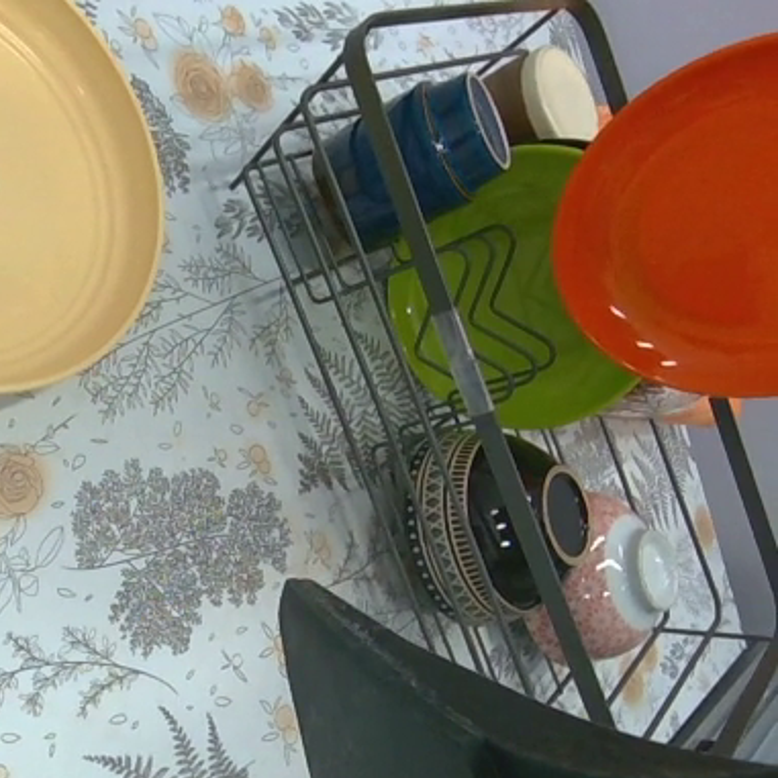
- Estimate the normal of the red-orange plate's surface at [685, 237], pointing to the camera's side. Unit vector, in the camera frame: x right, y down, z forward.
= x=-0.21, y=0.43, z=-0.88
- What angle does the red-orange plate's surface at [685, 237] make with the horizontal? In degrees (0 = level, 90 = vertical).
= 77°.
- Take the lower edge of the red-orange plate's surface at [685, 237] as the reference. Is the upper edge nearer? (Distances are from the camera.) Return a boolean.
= True
